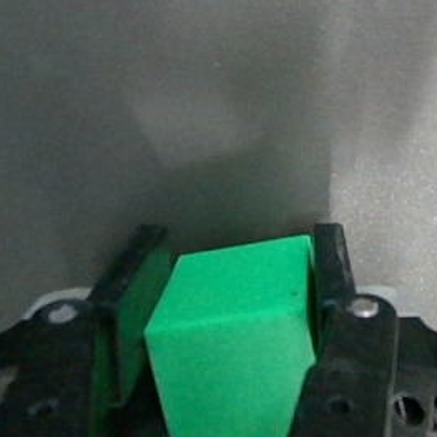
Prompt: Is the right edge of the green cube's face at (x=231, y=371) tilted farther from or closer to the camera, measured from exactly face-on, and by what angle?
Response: 6 degrees closer

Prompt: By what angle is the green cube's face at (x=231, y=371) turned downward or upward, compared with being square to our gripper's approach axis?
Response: 5 degrees down

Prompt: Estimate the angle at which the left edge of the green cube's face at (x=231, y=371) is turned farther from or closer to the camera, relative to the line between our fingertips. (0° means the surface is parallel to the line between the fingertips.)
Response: 1 degree farther

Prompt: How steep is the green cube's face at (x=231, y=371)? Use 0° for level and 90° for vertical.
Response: 3 degrees

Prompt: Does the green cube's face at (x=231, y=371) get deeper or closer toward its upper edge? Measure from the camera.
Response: Closer

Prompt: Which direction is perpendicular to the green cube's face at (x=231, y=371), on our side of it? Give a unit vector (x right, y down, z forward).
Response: (-0.11, 0.43, -0.90)

